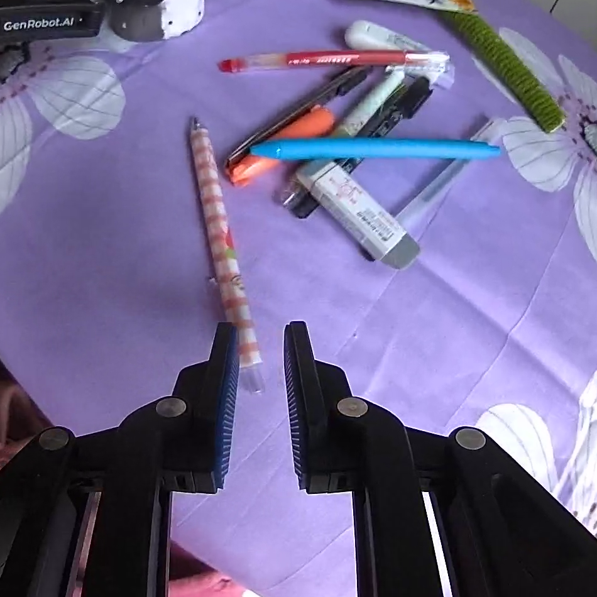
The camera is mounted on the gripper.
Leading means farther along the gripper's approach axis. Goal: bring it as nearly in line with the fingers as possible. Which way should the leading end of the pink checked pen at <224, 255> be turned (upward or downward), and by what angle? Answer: Turn it down by 51 degrees
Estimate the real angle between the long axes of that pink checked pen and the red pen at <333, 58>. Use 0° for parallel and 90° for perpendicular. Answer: 77 degrees
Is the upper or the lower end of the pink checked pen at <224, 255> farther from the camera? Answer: Upper
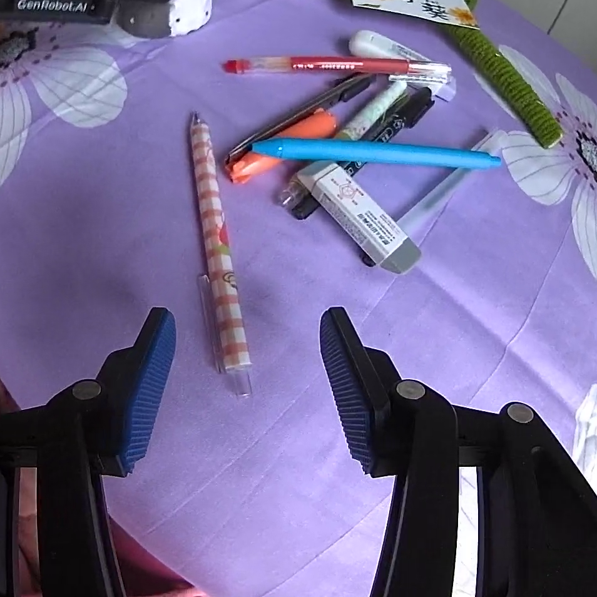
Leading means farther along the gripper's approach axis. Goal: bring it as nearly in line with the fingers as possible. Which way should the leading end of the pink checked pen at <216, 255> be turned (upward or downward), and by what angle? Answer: Turn it down by 46 degrees
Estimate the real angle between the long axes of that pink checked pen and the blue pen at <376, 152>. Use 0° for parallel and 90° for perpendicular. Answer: 83 degrees
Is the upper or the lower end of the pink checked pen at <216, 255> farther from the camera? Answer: Upper
